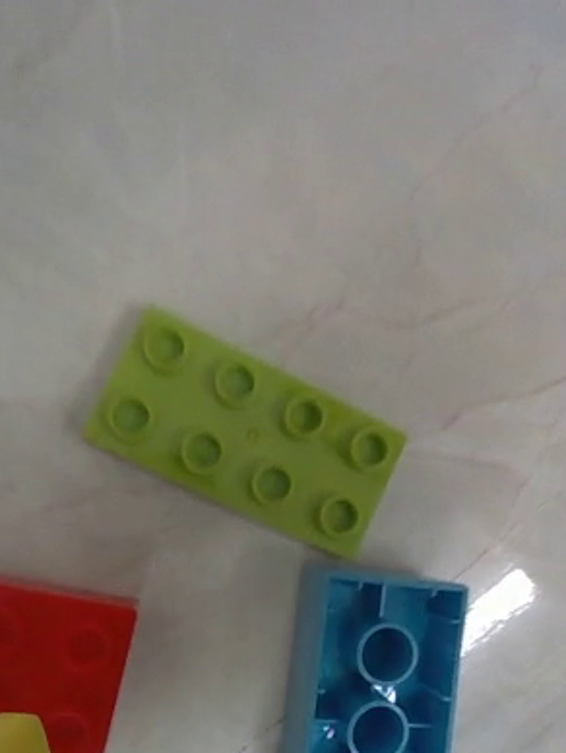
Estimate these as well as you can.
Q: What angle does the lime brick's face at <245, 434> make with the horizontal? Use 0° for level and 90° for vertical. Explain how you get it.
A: Normal (right, down, forward): x=0.15, y=-0.14, z=-0.98
Up: x=0.17, y=-0.16, z=-0.97
Result: 2 deg
